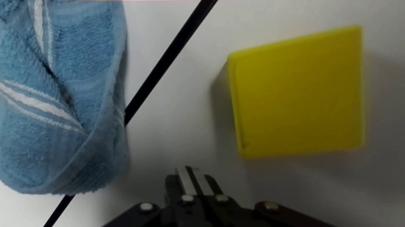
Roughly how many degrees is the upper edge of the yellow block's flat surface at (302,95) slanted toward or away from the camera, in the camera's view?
toward by 10 degrees
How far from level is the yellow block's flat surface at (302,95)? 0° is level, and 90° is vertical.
4 degrees
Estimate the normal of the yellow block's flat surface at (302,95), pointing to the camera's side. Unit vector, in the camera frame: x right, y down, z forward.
(-0.09, 0.22, -0.97)
